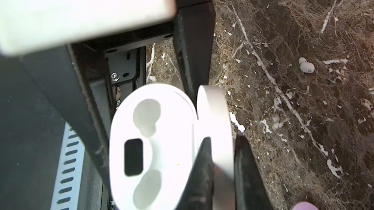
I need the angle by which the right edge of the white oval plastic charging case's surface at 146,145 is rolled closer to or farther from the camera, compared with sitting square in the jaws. 20° farther
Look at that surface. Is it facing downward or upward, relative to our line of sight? down
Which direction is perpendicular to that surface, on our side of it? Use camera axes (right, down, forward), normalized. [0.20, 0.07, -0.98]
